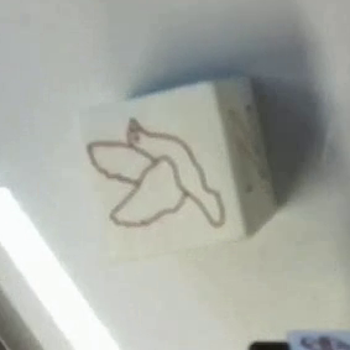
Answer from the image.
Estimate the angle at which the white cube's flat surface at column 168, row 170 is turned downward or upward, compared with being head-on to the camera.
down by 8 deg

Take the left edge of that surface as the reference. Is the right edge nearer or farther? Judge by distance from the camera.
nearer

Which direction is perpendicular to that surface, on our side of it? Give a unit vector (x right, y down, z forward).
[-0.26, 0.14, -0.96]

